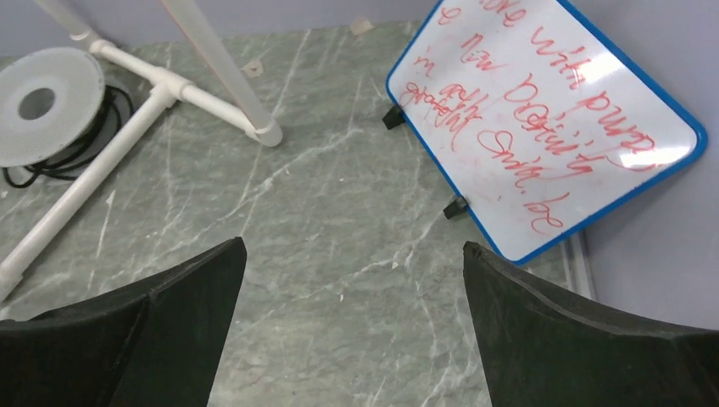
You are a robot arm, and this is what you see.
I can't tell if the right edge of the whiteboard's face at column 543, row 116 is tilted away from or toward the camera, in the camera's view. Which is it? Toward.
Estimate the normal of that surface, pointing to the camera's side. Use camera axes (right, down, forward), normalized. x=-0.76, y=0.11, z=-0.64
